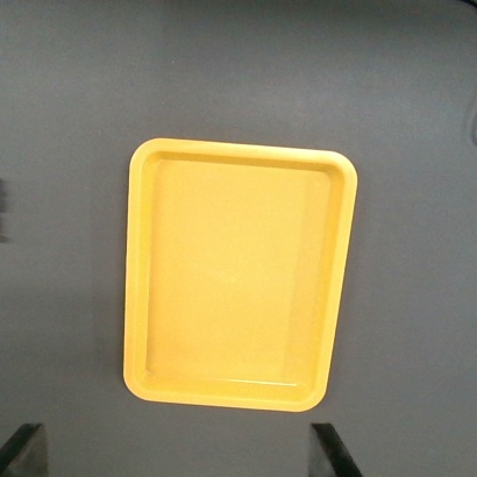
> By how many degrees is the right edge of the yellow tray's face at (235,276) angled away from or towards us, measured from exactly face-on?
3 deg away
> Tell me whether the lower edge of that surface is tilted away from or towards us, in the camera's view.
Away
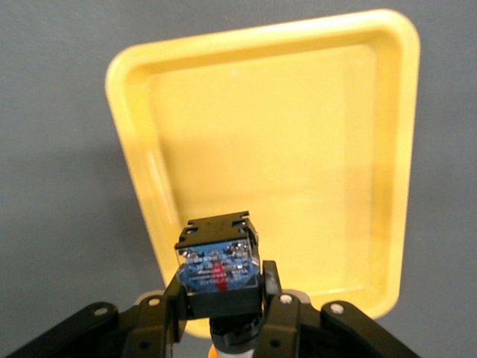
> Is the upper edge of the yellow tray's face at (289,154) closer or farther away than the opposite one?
Closer
